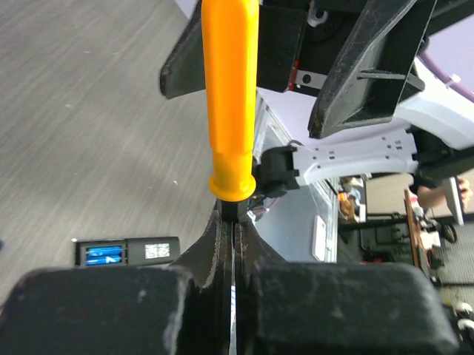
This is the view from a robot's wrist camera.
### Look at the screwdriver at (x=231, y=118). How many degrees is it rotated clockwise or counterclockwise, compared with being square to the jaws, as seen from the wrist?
CCW by 1 deg.

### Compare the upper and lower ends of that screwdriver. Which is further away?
Lower.

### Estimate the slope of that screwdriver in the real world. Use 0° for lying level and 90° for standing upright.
34 deg.

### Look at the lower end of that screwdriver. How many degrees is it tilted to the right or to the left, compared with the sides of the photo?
Right by 1 deg.

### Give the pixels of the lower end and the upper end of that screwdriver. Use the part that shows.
(x=233, y=221) and (x=229, y=0)

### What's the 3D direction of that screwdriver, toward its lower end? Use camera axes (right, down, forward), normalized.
(0.01, 0.74, 0.67)

